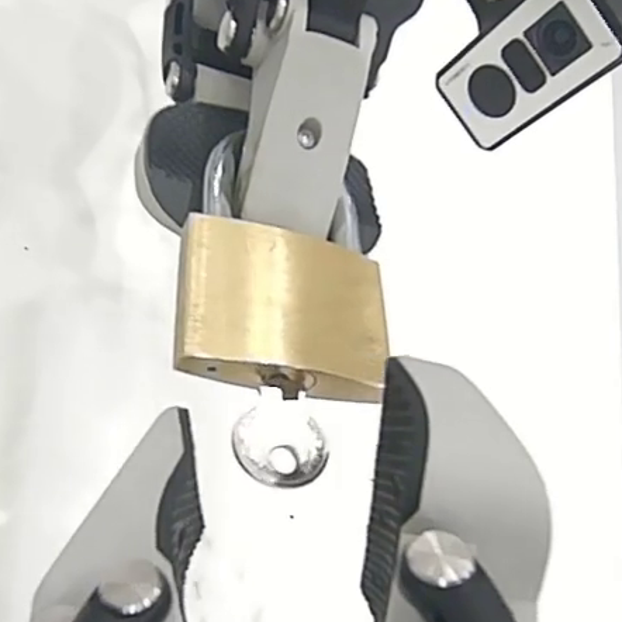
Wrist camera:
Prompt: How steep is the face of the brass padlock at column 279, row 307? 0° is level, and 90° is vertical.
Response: 1 deg.

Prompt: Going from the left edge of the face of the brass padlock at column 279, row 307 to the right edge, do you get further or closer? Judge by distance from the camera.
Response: Further.

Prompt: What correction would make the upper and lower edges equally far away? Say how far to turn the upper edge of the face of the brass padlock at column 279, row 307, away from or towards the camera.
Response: Turn it towards the camera by 24 deg.

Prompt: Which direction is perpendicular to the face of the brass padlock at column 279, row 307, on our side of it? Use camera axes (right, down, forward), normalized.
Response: x=0.50, y=-0.36, z=-0.79

